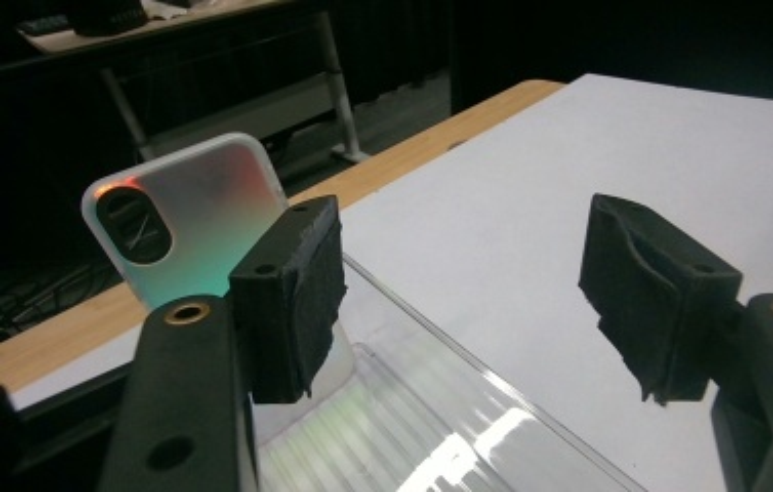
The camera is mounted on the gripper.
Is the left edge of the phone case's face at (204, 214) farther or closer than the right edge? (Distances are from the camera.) closer
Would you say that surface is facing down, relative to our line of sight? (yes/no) yes
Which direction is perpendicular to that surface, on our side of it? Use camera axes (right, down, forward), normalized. [0.56, 0.22, -0.80]
